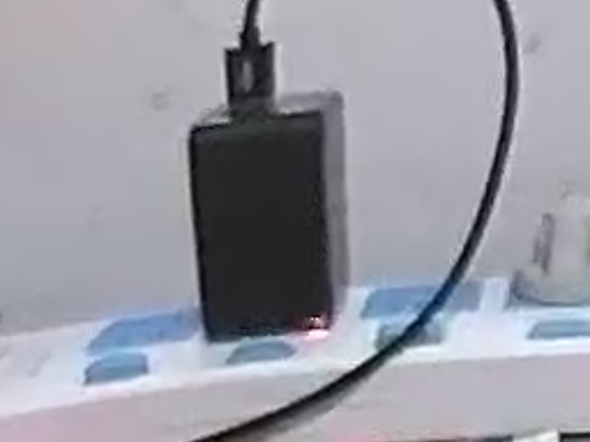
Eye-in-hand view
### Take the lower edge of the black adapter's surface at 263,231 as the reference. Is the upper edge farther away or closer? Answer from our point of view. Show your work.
Normal (right, down, forward): x=-0.11, y=0.24, z=-0.96
Result: Closer.

